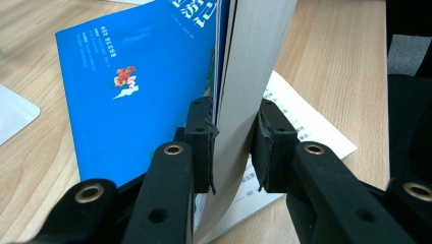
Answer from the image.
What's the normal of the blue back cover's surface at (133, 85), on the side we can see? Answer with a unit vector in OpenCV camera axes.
(-0.11, -0.51, -0.85)

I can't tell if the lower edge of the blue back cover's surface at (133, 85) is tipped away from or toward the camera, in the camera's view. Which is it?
toward

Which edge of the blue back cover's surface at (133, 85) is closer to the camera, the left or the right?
right

